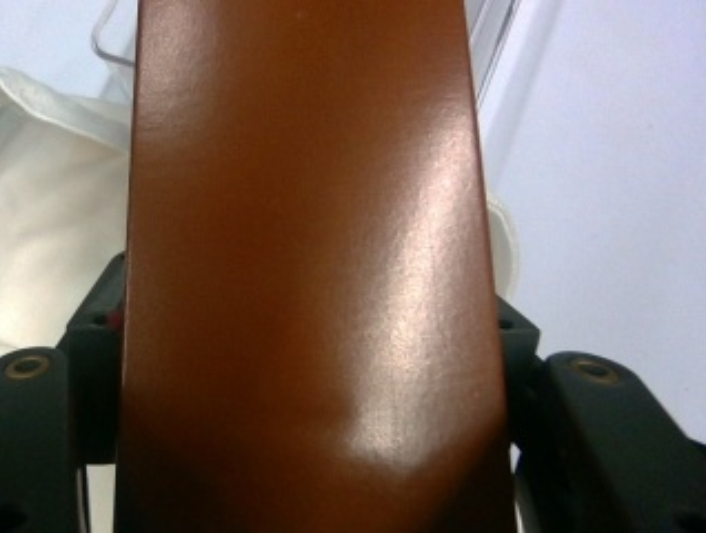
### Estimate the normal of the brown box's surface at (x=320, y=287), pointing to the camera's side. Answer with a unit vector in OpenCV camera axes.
(0.22, -0.17, -0.96)

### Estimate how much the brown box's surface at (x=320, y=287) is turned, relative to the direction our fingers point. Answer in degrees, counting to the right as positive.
-1

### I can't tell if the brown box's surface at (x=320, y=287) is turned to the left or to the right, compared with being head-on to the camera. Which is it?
right

